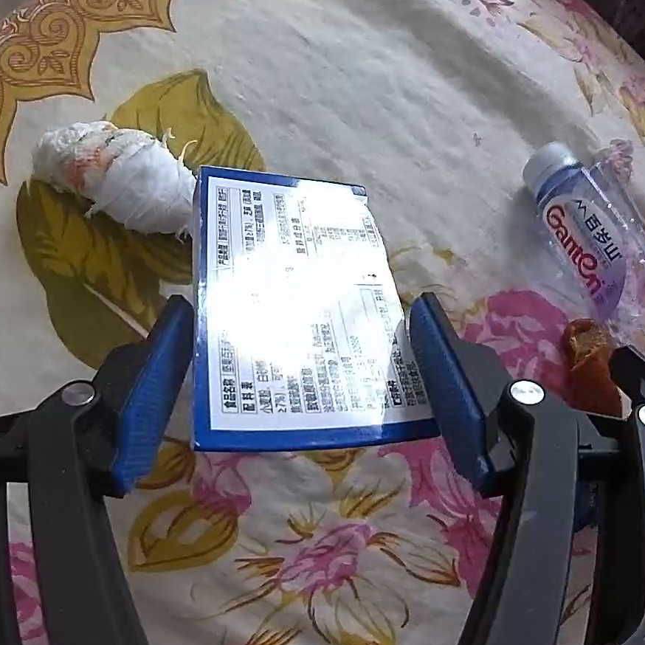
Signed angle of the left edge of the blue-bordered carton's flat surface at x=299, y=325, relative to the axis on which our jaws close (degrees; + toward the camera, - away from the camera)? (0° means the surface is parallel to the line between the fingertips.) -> 13
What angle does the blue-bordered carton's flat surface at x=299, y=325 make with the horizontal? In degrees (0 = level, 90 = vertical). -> 20 degrees
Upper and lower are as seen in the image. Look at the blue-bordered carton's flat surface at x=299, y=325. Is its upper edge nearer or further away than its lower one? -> further away
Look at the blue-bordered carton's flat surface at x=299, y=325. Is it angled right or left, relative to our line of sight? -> right
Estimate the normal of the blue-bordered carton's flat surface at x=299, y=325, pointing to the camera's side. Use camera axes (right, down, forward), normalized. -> x=0.28, y=-0.45, z=-0.85
